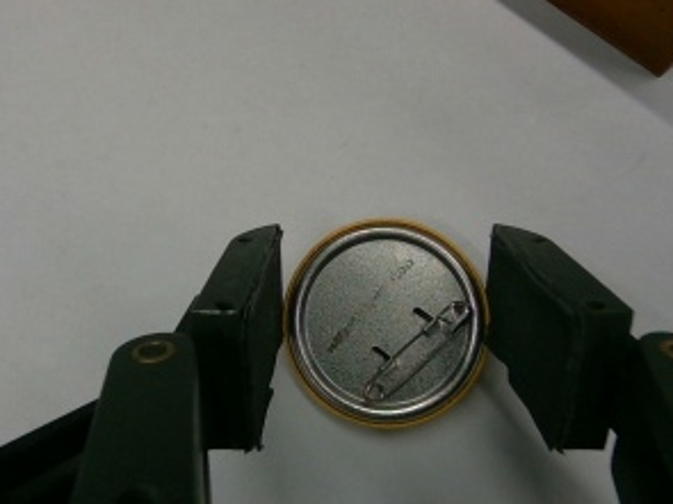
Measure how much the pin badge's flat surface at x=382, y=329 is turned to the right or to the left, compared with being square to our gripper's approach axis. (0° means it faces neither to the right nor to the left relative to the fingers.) 6 deg to the left
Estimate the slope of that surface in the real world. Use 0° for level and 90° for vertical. 4 deg
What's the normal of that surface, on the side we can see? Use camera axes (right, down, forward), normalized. (-0.08, -0.27, -0.96)
